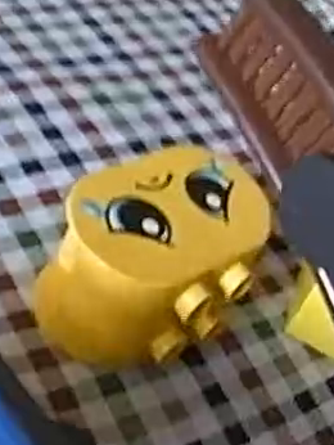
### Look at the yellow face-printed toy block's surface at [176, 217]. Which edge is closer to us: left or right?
left

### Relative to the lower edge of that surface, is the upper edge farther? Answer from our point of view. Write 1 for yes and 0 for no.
1

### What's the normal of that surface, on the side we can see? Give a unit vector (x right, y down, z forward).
[0.36, -0.69, -0.63]

